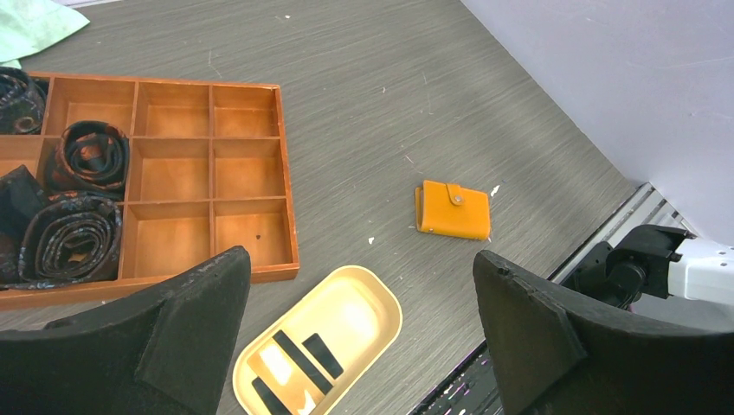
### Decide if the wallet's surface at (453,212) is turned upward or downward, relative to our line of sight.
Upward.

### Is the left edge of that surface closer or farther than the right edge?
Closer.

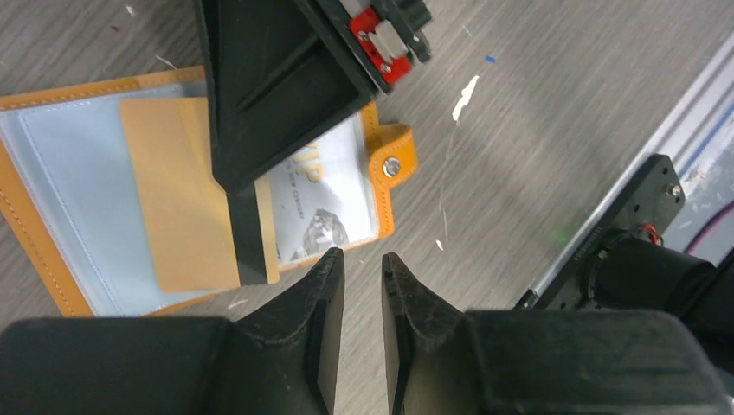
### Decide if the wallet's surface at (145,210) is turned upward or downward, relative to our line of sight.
Downward.

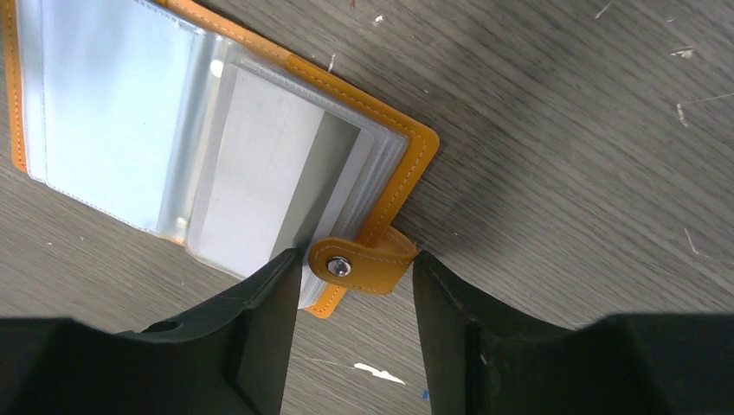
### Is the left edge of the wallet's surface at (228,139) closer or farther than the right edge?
Farther.

